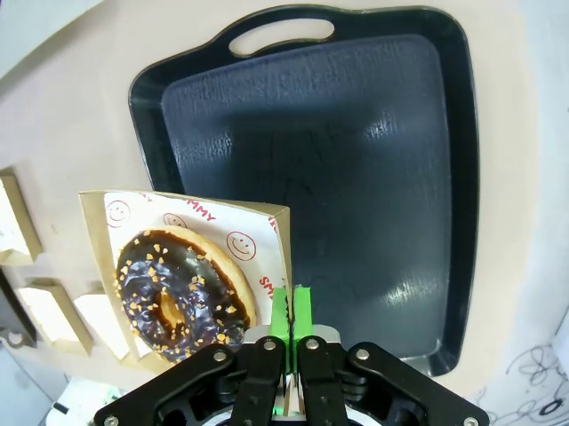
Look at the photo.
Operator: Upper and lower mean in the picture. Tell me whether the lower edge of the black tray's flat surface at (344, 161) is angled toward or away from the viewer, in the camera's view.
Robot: Away from the viewer.
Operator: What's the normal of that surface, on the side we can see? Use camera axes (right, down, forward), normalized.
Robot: x=-0.17, y=0.39, z=-0.90
